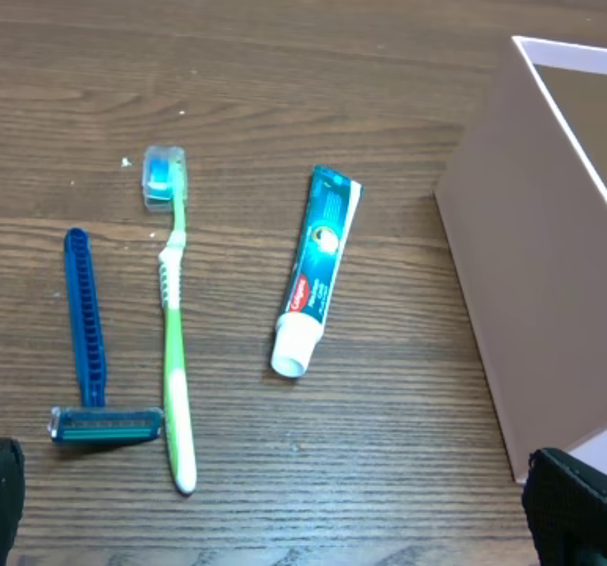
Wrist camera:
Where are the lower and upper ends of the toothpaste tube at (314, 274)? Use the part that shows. (288, 376) and (340, 170)
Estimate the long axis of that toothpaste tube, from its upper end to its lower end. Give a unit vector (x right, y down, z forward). (-0.19, 0.72, -0.67)
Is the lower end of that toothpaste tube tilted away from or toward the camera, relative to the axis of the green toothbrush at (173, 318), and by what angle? 8° toward the camera
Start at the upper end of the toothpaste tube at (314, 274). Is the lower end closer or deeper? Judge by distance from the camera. Closer
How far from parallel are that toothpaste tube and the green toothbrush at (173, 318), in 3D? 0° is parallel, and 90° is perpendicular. 23°
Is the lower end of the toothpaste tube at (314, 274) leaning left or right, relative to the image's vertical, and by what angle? 14° left
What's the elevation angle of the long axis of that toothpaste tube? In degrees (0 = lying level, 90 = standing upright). 3°
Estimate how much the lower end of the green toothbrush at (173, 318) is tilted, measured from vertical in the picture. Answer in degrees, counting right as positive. 2
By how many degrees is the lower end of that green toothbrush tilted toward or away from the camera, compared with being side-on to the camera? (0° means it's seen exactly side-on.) 37° toward the camera
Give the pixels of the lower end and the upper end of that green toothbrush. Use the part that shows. (180, 495) and (167, 146)
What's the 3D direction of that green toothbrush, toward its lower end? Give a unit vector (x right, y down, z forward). (0.18, 0.80, -0.58)
